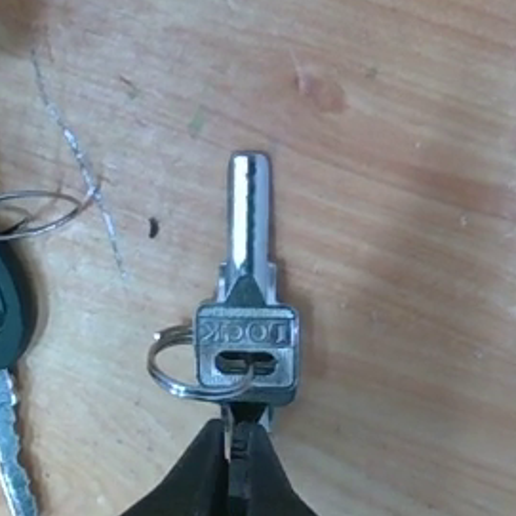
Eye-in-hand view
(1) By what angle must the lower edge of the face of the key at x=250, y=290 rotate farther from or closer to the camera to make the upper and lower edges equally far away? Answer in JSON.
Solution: {"turn": "closer", "degrees": 11}
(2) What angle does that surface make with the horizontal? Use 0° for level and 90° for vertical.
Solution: 8 deg
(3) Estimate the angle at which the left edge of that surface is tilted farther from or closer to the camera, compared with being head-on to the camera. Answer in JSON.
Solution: {"direction": "farther", "degrees": 8}
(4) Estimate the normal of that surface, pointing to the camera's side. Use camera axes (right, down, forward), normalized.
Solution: [-0.12, 0.15, -0.98]
